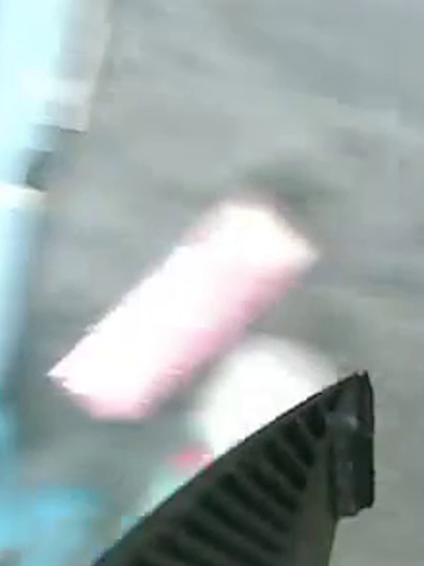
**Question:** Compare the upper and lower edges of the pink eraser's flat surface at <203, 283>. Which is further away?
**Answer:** The lower edge.

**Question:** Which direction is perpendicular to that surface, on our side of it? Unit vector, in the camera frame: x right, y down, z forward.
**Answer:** (-0.20, 0.34, -0.92)

